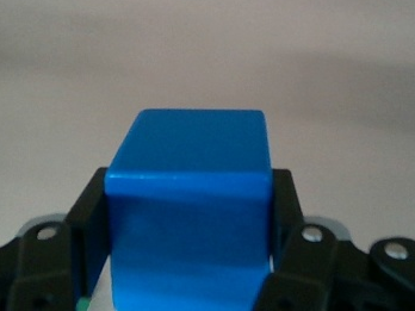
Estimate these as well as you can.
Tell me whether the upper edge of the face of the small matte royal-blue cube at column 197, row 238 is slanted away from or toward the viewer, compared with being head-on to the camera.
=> Toward.
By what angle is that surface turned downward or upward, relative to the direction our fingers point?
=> 0 degrees.
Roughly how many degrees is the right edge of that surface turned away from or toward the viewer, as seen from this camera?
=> 6 degrees toward.
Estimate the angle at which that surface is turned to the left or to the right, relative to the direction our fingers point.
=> 2 degrees left.
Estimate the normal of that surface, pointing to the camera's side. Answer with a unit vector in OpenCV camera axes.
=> (-0.07, 0.39, -0.92)
